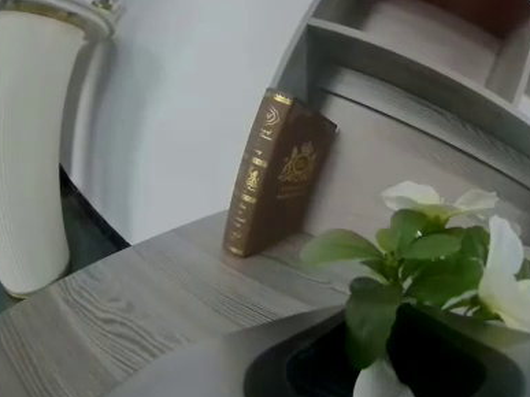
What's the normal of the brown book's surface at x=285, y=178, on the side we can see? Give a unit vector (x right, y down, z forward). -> x=0.73, y=0.43, z=-0.53
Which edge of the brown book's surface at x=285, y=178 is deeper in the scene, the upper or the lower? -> Lower.
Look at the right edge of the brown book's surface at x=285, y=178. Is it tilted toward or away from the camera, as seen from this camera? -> Away.
